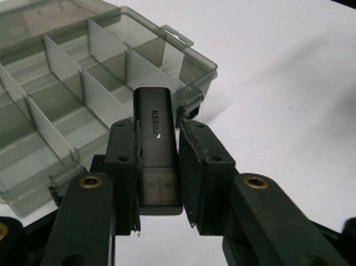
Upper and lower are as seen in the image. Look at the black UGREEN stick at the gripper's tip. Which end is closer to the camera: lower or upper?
Lower.
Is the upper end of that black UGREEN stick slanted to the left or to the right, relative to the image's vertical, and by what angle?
4 degrees left.
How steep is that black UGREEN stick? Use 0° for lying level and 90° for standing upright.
4 degrees.
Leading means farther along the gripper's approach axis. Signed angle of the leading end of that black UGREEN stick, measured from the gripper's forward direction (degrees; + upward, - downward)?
40
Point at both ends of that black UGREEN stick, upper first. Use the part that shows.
<152, 87> and <163, 215>
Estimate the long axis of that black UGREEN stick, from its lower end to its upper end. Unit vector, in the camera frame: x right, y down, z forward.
x=-0.11, y=-0.82, z=0.56
